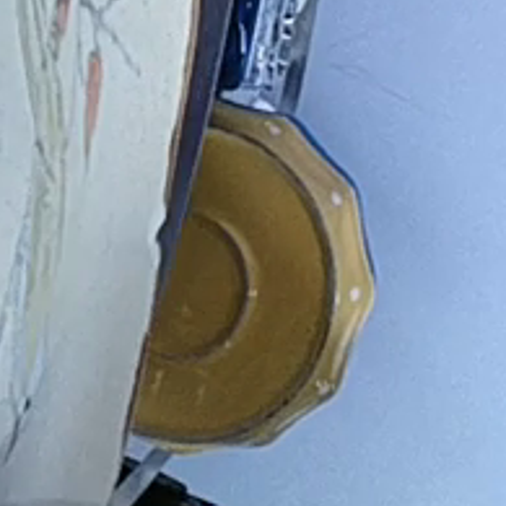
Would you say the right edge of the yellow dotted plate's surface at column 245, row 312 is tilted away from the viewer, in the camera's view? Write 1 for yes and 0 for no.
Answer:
0
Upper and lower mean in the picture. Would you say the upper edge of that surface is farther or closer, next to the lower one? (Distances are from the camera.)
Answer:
Closer.
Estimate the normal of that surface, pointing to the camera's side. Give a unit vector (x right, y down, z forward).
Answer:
(-0.25, 0.19, -0.95)
